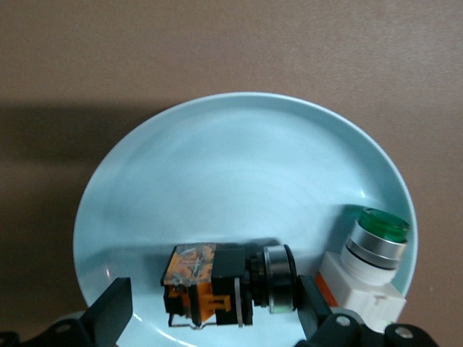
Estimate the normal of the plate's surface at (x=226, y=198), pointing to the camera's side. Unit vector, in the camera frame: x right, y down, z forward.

(0.01, 0.29, -0.96)

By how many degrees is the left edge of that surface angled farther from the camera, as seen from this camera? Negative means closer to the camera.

0

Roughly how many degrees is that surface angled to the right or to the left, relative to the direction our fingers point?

1° to the right

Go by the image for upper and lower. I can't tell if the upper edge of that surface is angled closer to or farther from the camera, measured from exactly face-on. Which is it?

closer to the camera

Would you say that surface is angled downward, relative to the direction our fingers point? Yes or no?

yes

